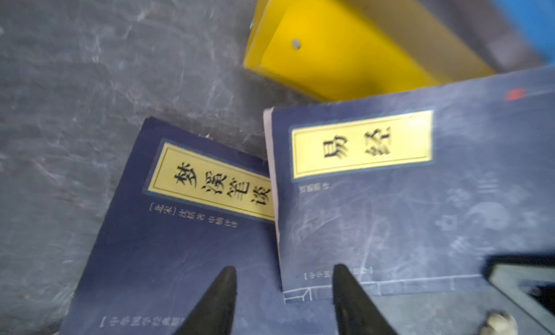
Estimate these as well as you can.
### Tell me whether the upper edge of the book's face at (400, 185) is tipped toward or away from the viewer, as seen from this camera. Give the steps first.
Normal (right, down, forward): (-0.07, 0.17, -0.98)
Result: toward the viewer

